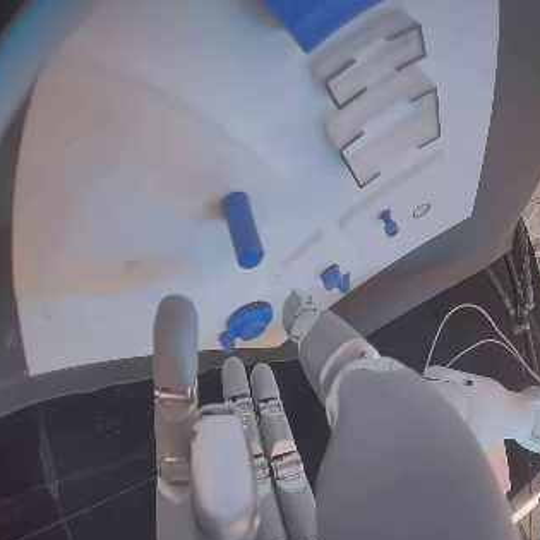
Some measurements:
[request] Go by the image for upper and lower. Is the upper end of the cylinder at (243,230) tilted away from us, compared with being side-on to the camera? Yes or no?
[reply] Yes.
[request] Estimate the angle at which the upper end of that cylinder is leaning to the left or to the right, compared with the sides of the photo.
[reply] 16° left.
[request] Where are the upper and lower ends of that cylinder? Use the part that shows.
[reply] (232,192) and (253,266)
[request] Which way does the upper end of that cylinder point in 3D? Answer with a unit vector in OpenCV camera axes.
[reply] (-0.32, -0.81, 0.49)
